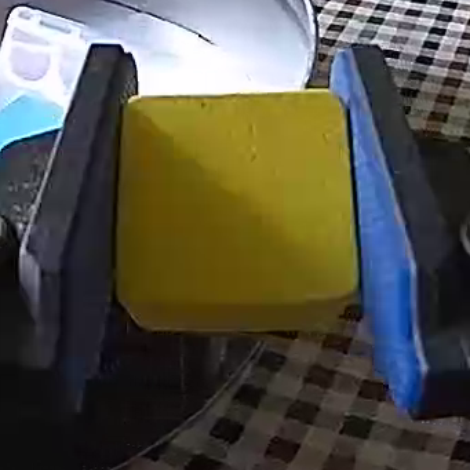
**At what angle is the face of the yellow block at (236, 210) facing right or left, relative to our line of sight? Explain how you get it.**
Normal (right, down, forward): [-0.03, -0.24, -0.97]
Result: 1 degree left

